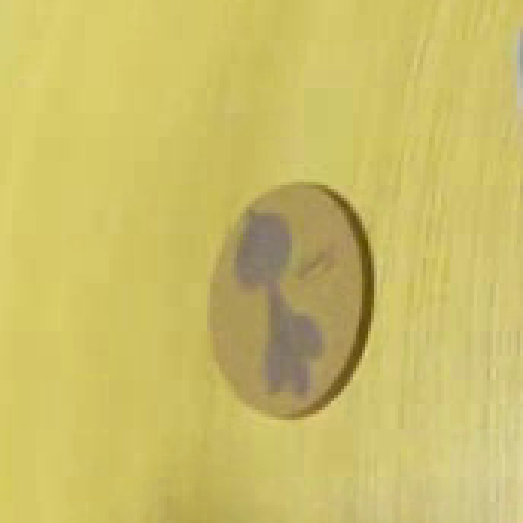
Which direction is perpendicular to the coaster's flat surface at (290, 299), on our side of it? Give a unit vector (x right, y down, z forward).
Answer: x=-0.79, y=-0.19, z=-0.58
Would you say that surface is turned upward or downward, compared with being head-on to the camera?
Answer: upward
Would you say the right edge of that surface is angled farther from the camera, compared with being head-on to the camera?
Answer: no
